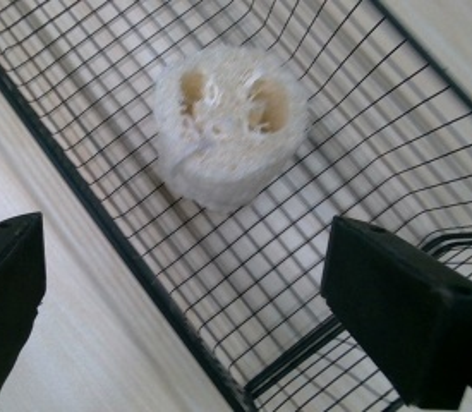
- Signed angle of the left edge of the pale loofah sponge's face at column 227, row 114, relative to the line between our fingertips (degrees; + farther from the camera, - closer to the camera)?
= 0
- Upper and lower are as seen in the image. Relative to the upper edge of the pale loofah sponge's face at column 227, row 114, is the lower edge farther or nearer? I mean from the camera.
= Nearer
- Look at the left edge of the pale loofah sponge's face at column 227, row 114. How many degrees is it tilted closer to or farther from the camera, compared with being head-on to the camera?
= 14 deg closer to the camera
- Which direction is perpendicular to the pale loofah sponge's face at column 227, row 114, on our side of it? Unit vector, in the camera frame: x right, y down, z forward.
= (0.24, -0.30, -0.92)
